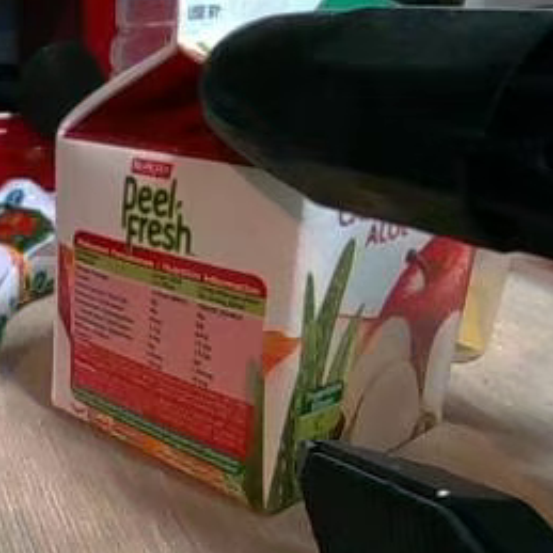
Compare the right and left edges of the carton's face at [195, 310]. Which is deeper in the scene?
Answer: Left.
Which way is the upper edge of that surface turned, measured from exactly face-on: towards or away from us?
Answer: Towards.
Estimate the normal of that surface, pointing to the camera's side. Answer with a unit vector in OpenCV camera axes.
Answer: (-0.56, 0.21, -0.80)
